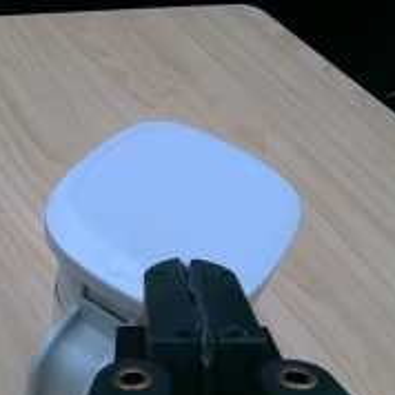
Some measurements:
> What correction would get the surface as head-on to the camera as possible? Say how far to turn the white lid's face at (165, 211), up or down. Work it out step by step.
Normal (right, down, forward): [0.25, -0.72, -0.65]
Result: turn it down by 46°
